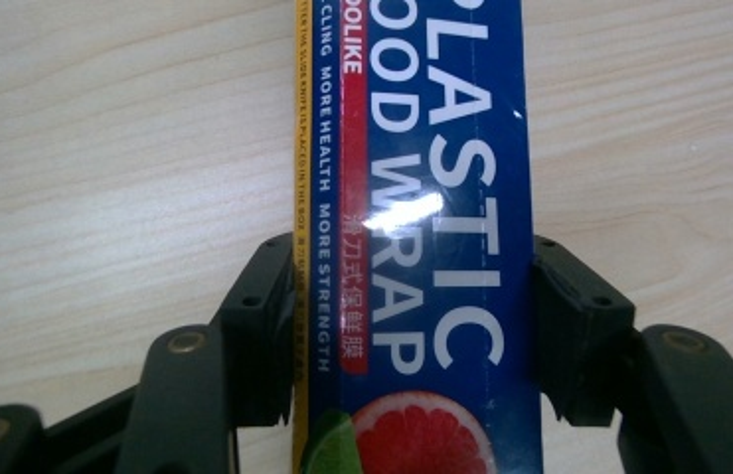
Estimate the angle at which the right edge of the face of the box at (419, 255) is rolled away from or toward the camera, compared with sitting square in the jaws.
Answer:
away by 9°
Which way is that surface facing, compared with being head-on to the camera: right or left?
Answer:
right
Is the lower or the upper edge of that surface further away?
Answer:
upper
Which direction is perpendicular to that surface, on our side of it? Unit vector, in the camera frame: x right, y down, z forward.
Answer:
x=0.17, y=-0.19, z=-0.97
